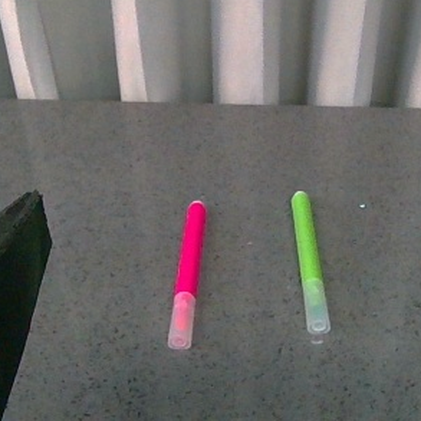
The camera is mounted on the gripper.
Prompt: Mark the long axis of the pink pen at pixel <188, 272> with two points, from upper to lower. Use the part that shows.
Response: <197, 201> and <178, 349>

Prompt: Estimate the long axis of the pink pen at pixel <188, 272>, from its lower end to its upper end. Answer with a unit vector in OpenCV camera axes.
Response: (0.07, -0.68, 0.73)

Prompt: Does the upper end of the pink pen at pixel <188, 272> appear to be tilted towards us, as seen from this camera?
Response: no

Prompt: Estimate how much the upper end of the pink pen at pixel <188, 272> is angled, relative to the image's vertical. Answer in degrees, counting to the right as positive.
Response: 7

